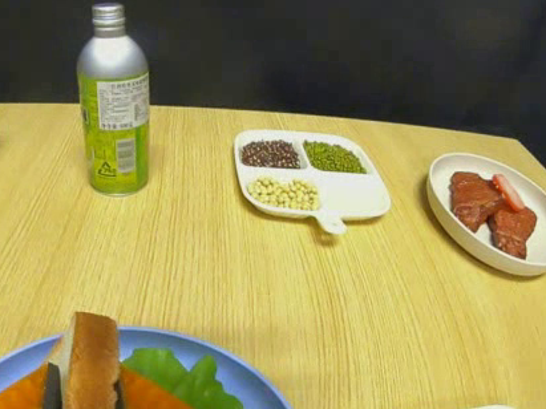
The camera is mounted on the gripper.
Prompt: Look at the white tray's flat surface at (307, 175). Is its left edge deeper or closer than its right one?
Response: Closer.

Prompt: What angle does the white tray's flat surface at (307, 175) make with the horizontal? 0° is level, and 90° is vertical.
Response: 2 degrees.

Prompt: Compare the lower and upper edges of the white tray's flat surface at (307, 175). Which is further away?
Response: The upper edge.

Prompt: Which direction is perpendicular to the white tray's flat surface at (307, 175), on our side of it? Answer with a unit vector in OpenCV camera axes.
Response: (0.16, -0.77, -0.62)

